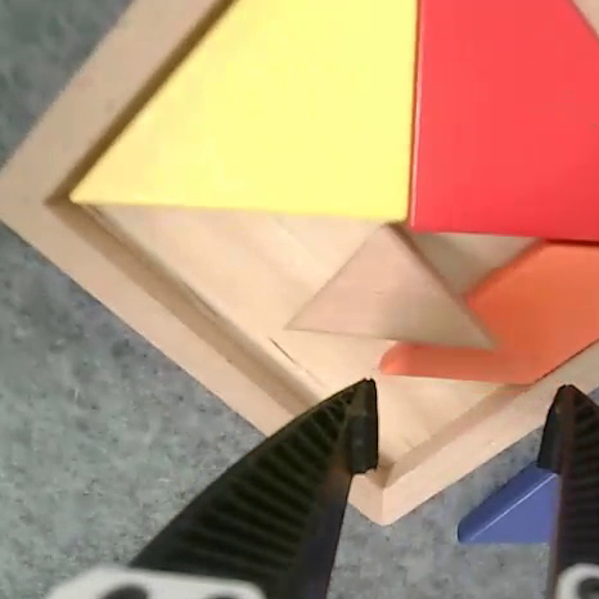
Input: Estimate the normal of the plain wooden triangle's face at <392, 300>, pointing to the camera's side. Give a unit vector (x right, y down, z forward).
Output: x=-0.29, y=0.38, z=-0.88
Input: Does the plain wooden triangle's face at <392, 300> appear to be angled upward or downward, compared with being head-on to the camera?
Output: Downward
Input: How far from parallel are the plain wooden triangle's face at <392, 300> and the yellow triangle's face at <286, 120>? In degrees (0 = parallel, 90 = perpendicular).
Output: 5°
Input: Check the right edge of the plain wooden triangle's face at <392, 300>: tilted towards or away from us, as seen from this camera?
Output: Towards us
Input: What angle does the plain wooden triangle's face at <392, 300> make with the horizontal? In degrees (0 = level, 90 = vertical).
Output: 6°
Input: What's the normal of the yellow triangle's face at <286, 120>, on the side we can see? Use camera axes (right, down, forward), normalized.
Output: x=-0.21, y=0.40, z=-0.89
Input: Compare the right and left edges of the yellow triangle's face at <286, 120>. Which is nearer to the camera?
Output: The right edge
